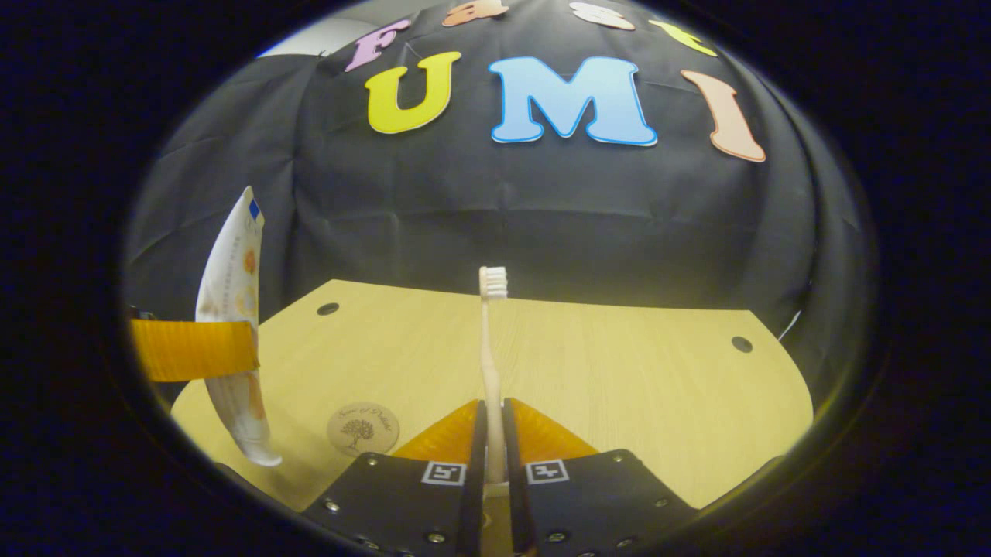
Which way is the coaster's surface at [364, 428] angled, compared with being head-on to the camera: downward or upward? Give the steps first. Normal (right, down, forward): x=-0.01, y=-0.90, z=-0.43
Result: up
